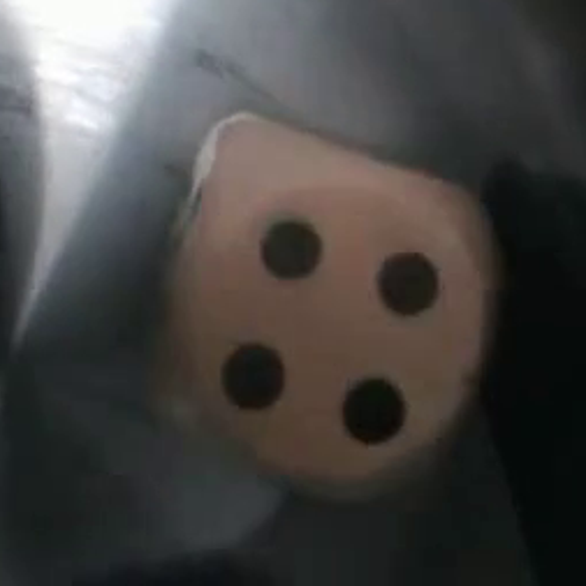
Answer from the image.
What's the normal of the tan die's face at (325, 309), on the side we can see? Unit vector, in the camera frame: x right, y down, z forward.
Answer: [0.14, 0.14, -0.98]
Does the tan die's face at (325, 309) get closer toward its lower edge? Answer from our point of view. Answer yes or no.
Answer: No.
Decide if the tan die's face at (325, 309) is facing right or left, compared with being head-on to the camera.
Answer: Right.
